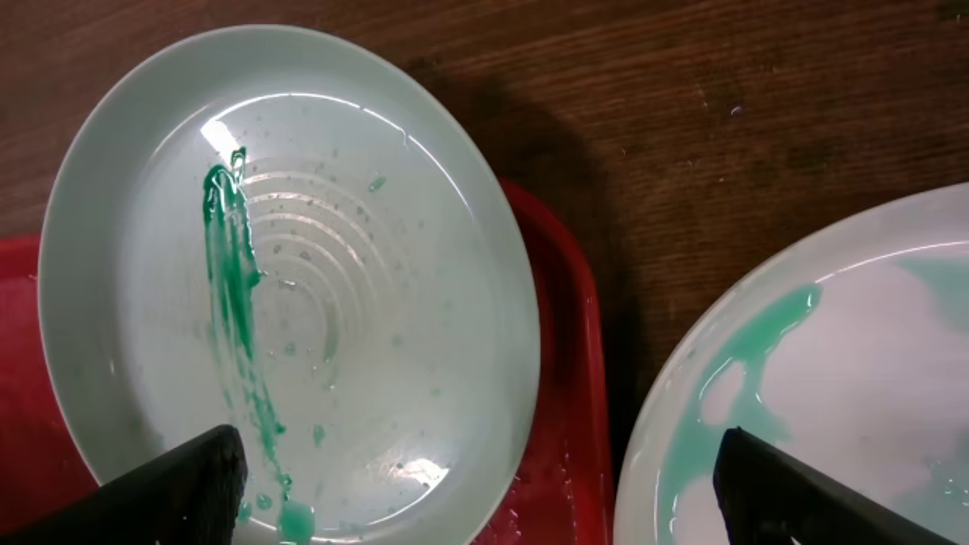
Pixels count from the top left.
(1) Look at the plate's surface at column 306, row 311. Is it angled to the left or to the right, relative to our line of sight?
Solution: Left.
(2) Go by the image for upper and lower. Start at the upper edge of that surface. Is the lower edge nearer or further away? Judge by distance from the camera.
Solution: Further away.
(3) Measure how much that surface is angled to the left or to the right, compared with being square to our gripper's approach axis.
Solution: 16° left.
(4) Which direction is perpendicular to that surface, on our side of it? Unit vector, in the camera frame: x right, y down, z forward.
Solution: (-0.27, 0.11, -0.96)
